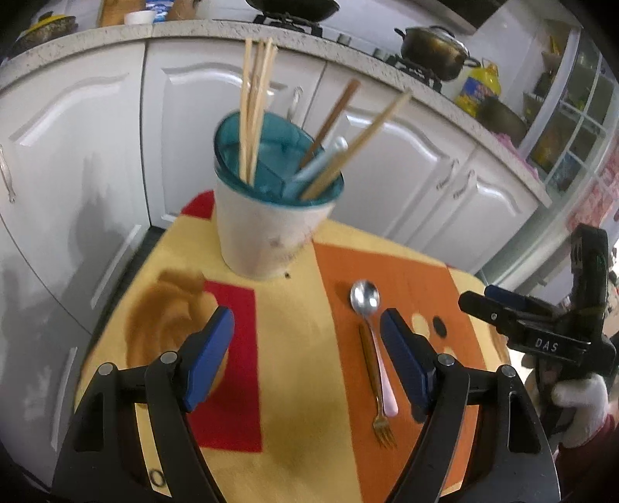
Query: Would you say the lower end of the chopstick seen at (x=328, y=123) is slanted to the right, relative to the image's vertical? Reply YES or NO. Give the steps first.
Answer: Ends: lower (x=300, y=169); upper (x=357, y=79)
Result: NO
